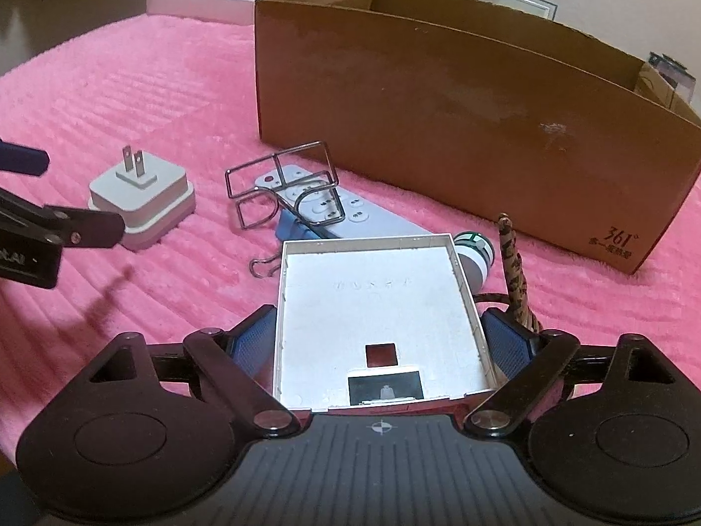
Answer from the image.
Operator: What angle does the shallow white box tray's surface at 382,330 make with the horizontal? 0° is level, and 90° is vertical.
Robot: 7 degrees
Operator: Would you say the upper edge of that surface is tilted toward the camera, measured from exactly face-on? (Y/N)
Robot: N
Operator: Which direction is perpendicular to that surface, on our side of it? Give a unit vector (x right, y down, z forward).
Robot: (-0.01, -0.66, -0.75)
